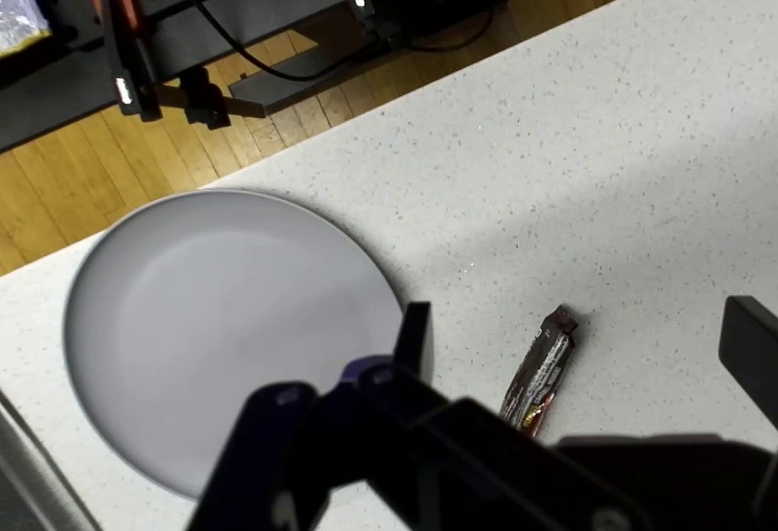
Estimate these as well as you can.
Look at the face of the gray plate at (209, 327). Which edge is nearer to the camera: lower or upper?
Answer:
Upper.
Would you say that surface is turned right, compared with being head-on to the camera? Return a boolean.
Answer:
False
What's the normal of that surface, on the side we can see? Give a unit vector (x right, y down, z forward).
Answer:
[-0.14, 0.25, -0.96]
